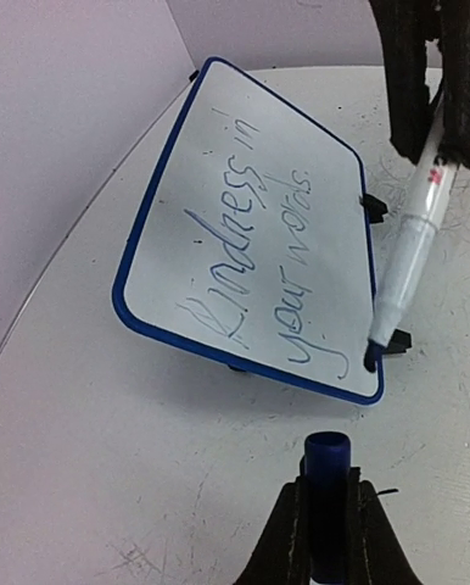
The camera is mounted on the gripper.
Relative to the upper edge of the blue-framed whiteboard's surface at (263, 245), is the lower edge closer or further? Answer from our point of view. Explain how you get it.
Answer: Normal (right, down, forward): x=0.55, y=-0.38, z=-0.74
Result: Closer
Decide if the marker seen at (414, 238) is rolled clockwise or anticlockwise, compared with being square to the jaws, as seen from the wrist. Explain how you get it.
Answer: Ends: upper (454, 103); lower (369, 371)
Axis, lower to upper (right, down, forward): x=0.34, y=-0.94, z=-0.02
Fingers: x=0.21, y=-0.45, z=0.87
Result: Clockwise
